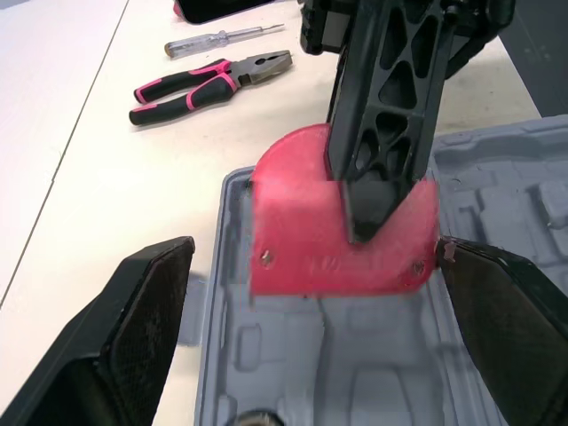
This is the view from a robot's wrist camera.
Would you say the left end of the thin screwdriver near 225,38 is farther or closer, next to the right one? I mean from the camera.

Farther

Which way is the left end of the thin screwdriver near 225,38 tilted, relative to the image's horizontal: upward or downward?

Downward

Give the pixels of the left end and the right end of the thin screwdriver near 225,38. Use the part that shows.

165,51 and 283,26

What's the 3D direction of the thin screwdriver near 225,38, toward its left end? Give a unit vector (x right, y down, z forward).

x=-0.98, y=0.12, z=0.16

